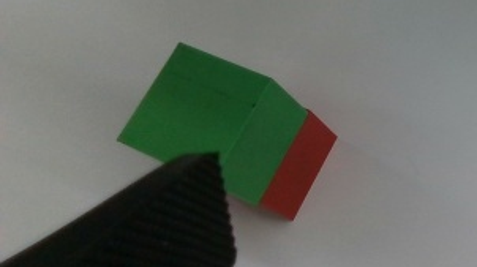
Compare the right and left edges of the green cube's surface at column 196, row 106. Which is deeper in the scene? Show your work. Normal (right, down, forward): [-0.38, -0.19, -0.90]
Result: Left.
